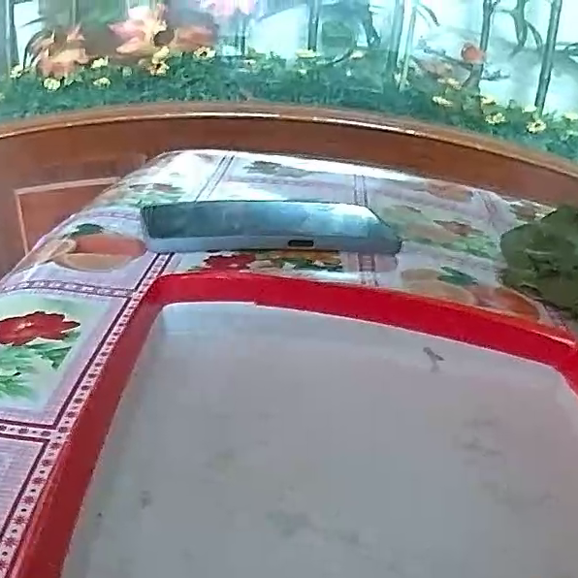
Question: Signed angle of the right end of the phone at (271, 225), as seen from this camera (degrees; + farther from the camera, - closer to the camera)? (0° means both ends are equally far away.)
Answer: 13

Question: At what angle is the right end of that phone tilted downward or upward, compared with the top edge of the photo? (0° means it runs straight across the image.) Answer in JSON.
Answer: {"direction": "down", "degrees": 1}

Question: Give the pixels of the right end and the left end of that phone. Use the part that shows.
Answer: (402, 234) and (141, 230)

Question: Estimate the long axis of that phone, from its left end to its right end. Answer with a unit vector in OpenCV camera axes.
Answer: (0.97, 0.00, 0.25)

